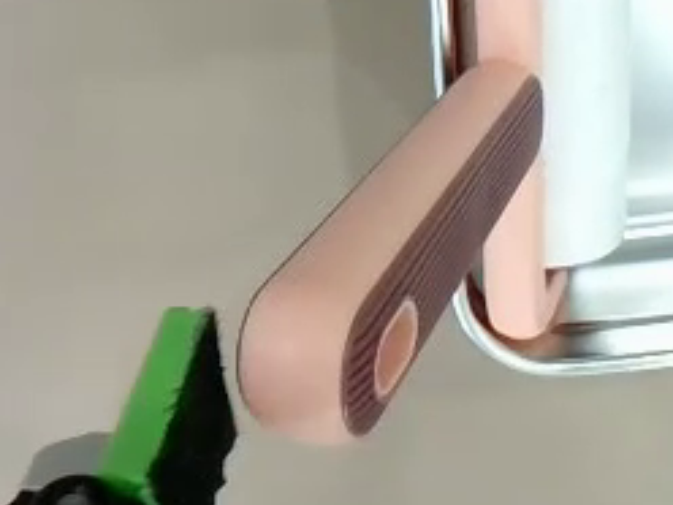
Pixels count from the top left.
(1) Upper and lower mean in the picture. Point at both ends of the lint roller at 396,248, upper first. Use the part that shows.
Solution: 525,70 and 265,425
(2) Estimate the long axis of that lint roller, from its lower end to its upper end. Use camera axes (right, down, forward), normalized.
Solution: (0.41, -0.50, 0.76)
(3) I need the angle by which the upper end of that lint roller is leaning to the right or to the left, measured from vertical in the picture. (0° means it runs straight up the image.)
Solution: To the right by 36 deg
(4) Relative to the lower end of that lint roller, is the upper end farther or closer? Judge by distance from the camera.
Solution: Farther
